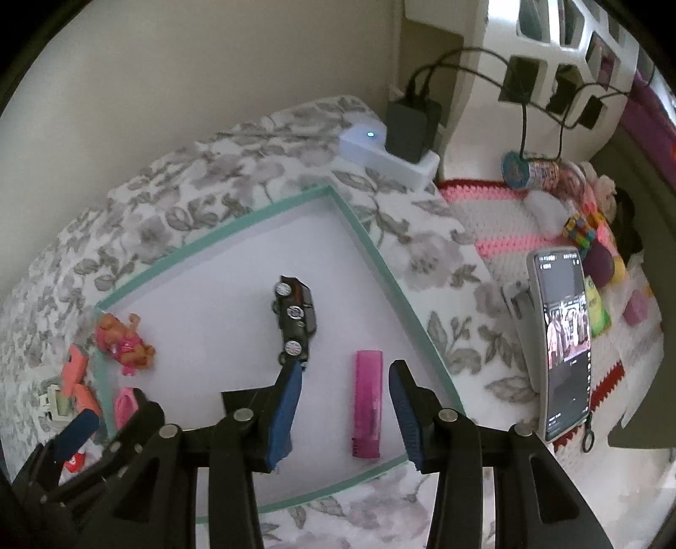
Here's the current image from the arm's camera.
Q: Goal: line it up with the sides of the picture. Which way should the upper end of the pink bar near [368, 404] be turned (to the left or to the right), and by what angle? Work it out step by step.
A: Ends: upper [370, 350]; lower [365, 458]
Result: turn it 3° left
